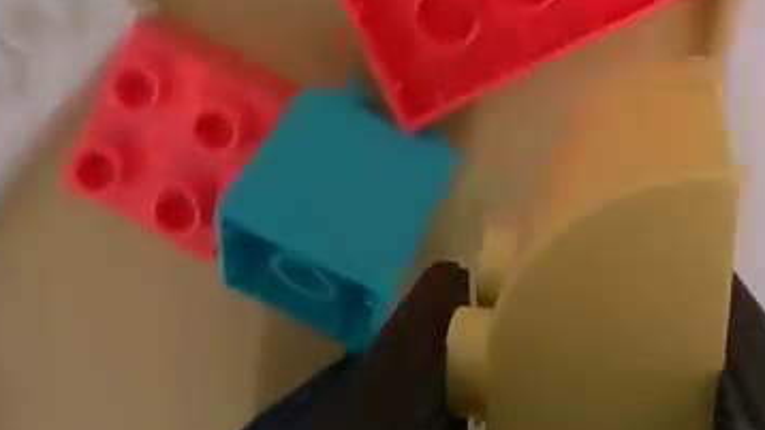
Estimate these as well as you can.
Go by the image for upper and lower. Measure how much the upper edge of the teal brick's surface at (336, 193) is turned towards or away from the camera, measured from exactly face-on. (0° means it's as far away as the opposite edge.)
20 deg away

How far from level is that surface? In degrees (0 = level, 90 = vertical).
39 deg

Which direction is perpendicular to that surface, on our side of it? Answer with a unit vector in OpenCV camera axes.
[0.08, -0.32, -0.94]

